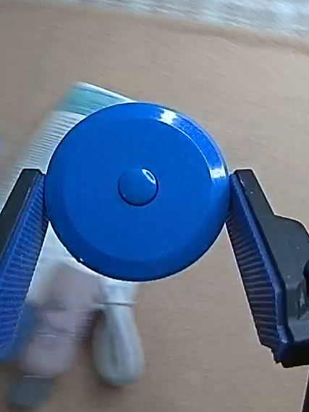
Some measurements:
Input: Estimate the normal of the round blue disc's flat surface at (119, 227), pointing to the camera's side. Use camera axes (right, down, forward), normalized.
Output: x=0.00, y=-0.08, z=-1.00
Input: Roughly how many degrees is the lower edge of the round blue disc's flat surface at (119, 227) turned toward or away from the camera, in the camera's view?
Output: Toward by 2 degrees
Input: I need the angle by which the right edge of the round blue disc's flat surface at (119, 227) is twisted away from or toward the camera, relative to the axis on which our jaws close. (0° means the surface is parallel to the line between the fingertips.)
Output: Toward by 2 degrees
